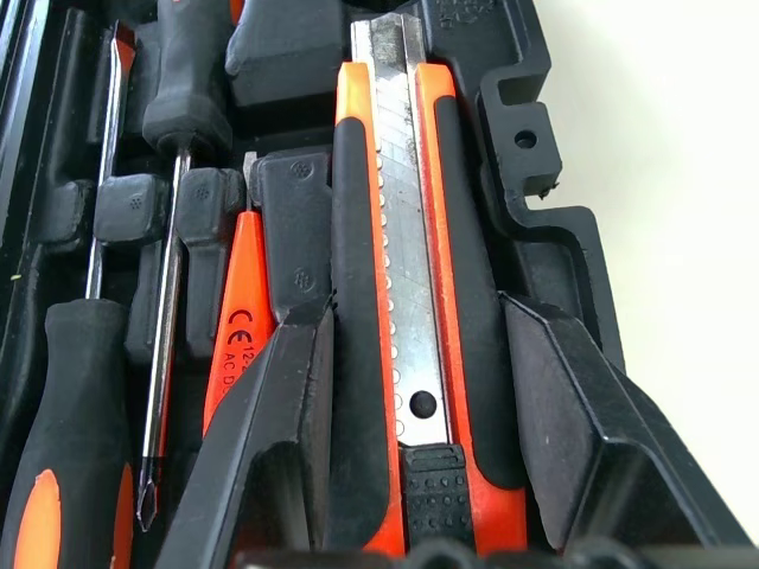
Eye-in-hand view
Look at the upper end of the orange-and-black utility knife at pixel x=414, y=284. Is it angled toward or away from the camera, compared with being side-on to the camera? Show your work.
Ends: upper x=388, y=14; lower x=439, y=555
Axis, lower to upper (right, down, forward): x=-0.07, y=-0.95, z=0.31
Result: away from the camera
